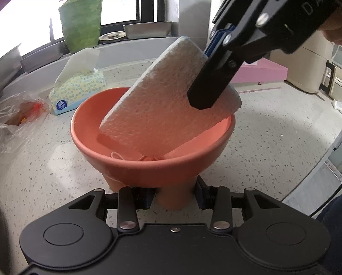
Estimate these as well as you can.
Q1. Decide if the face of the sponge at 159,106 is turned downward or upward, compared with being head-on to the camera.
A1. downward

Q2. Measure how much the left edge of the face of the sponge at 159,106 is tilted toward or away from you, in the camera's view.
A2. 3 degrees away from me

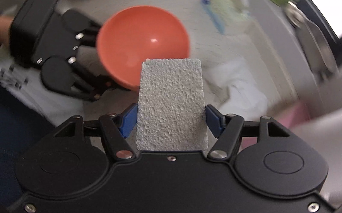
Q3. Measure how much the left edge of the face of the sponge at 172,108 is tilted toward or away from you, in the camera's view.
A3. 1 degree toward me

